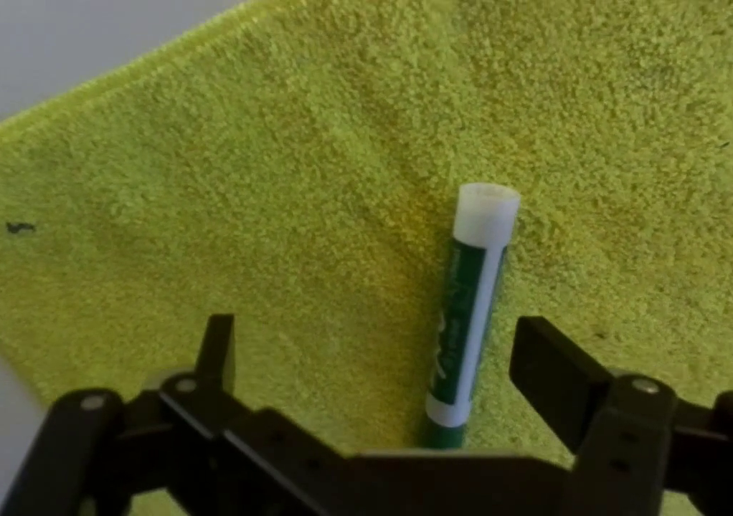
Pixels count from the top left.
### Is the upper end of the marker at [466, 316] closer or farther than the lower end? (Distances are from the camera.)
closer

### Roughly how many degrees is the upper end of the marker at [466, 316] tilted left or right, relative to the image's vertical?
12 degrees right

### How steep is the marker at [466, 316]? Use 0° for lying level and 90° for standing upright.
1 degree

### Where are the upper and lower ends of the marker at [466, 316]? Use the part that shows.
[493, 184] and [438, 450]

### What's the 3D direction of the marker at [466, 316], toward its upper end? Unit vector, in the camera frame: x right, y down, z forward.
[0.10, -0.91, -0.41]

